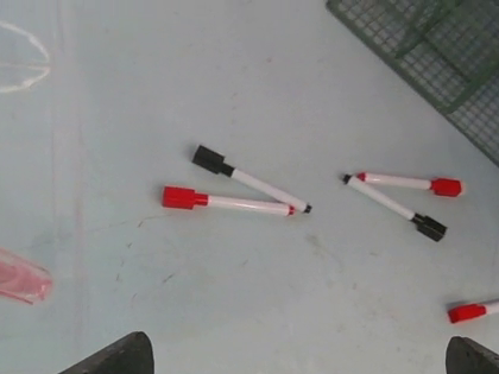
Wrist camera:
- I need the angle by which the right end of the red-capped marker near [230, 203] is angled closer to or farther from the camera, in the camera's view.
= 12° farther from the camera
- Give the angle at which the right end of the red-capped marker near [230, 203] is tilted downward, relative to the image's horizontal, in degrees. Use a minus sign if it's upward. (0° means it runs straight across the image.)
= 6
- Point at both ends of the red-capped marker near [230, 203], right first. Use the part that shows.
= [295, 211] and [162, 196]
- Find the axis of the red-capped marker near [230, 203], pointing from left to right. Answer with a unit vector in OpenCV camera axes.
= (0.96, 0.11, 0.24)
